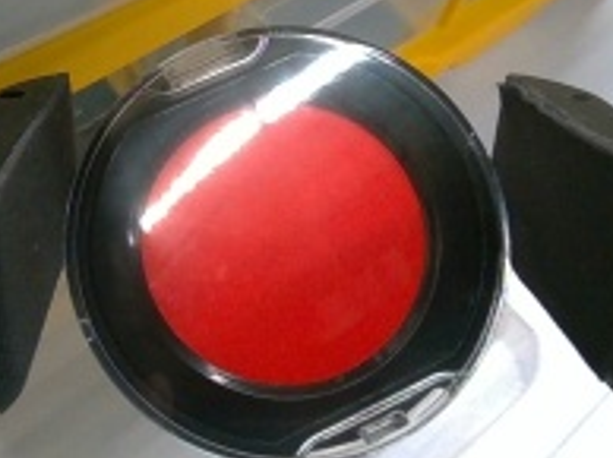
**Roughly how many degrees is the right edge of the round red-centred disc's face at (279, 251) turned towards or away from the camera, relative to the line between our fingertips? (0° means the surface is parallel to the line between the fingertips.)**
Away from the camera by 2 degrees.

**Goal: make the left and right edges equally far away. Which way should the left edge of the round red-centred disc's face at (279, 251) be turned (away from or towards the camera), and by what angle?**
Turn it away from the camera by 5 degrees.

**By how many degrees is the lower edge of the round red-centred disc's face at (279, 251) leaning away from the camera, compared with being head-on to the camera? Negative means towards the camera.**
-6

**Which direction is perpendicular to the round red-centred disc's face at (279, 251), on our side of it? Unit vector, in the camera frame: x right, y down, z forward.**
(0.13, -0.14, -0.98)

